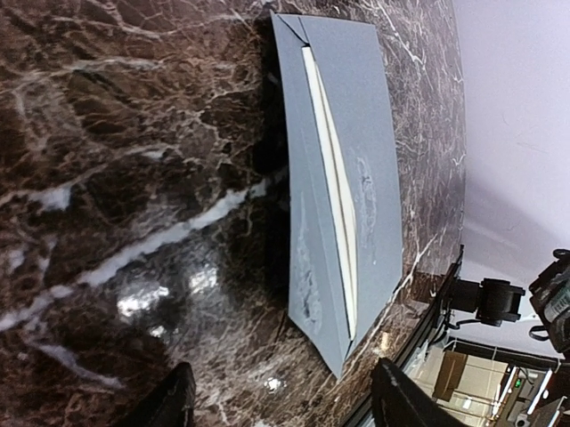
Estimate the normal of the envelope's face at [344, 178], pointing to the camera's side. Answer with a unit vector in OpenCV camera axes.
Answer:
(0.76, 0.10, -0.64)
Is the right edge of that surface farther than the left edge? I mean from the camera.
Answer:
yes
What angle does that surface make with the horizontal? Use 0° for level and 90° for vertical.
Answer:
0 deg
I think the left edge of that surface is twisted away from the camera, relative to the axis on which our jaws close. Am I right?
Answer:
no
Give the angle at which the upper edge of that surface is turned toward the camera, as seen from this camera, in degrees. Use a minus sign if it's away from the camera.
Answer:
4
